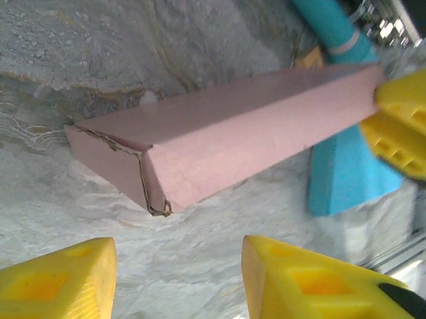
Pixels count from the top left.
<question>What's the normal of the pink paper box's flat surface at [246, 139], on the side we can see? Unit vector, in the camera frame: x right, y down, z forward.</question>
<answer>(0.57, -0.07, -0.82)</answer>
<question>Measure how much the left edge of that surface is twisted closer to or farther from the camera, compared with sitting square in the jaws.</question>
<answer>closer by 29°</answer>
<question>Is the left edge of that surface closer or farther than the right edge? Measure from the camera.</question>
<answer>closer</answer>
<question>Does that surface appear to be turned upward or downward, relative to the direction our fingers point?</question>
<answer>up</answer>
